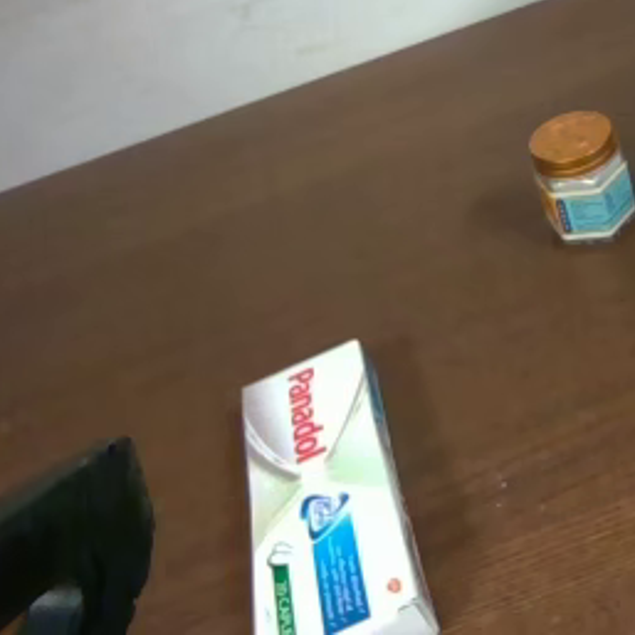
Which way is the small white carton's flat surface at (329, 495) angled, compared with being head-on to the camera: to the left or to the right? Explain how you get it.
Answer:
Normal (right, down, forward): (-0.41, -0.69, -0.59)
Result: left
